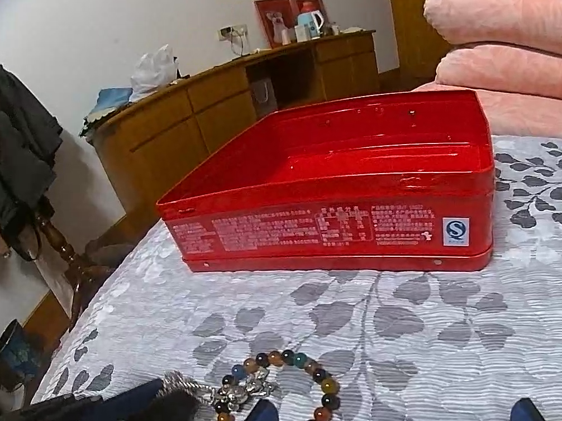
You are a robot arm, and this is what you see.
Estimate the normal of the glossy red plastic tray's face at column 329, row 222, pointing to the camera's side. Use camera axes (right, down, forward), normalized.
[-0.39, 0.52, -0.76]
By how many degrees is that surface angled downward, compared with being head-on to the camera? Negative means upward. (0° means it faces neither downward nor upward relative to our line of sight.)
35
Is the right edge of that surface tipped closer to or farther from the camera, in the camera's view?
closer
